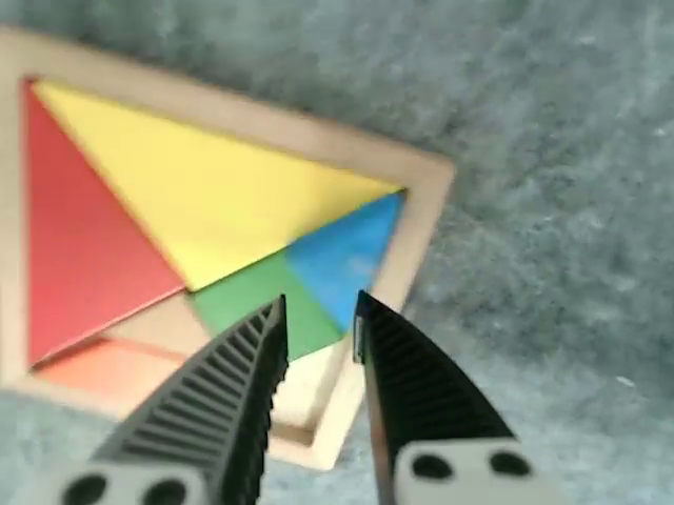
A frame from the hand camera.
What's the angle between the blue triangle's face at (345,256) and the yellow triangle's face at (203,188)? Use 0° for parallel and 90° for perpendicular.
2 degrees
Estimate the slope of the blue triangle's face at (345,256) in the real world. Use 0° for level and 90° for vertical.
2 degrees
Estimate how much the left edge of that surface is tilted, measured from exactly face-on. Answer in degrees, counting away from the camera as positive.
1
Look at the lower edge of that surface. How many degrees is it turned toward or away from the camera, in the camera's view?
away from the camera by 27 degrees
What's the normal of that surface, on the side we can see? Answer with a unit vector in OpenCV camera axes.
x=-0.04, y=0.44, z=-0.90
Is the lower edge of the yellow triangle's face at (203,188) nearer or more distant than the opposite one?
more distant
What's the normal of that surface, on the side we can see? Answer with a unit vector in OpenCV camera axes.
x=-0.05, y=0.42, z=-0.91
